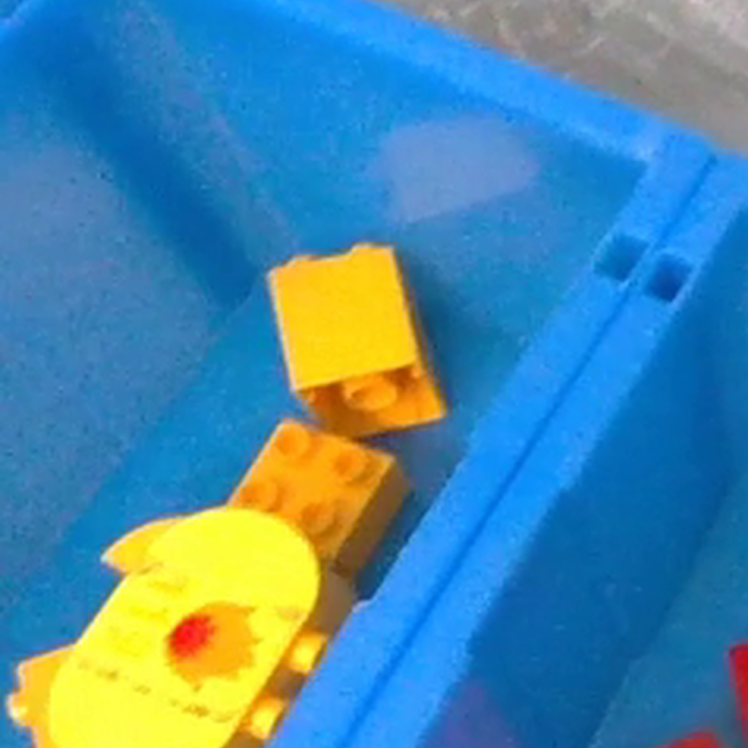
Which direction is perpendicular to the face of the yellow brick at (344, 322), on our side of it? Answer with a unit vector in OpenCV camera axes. [-0.26, -0.49, -0.83]
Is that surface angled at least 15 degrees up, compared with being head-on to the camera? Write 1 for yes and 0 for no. 1
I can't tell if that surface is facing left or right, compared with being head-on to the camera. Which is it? Left.
